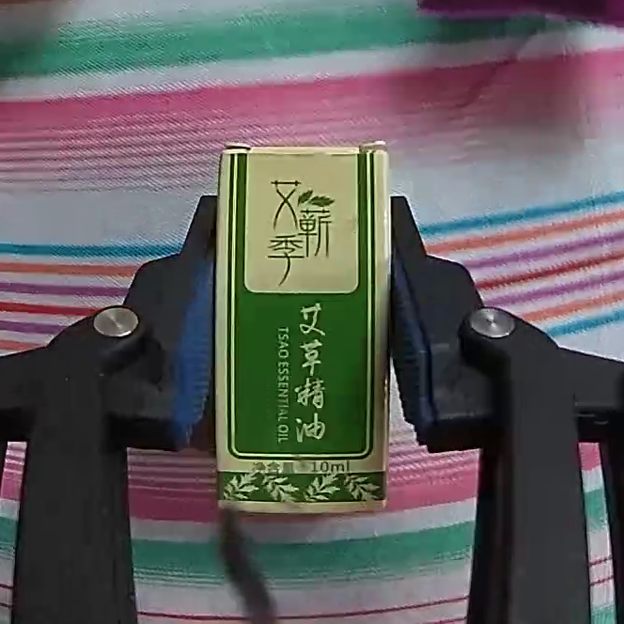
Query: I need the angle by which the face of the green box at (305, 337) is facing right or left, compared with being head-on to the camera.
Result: 0 degrees
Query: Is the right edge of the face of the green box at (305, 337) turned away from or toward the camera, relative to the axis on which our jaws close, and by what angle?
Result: Toward by 1 degree
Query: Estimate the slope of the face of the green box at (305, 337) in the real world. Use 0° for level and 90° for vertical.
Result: 2 degrees
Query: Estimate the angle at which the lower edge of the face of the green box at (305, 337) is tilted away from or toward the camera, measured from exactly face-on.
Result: Away by 8 degrees
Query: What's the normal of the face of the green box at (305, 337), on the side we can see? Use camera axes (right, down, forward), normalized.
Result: (0.00, 0.09, -1.00)
